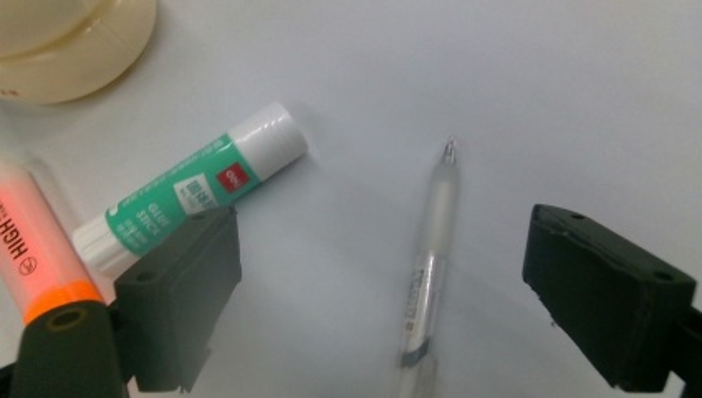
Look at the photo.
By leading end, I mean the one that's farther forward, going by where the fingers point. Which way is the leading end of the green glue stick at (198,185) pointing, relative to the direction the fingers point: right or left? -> Right
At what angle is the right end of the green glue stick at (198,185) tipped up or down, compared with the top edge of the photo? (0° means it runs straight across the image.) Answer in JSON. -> {"direction": "up", "degrees": 32}
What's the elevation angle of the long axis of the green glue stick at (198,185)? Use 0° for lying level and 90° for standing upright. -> 1 deg
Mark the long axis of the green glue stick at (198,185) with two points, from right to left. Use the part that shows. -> (295,124) and (81,259)
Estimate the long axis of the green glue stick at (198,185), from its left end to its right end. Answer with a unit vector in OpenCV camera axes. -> [0.81, -0.56, 0.16]
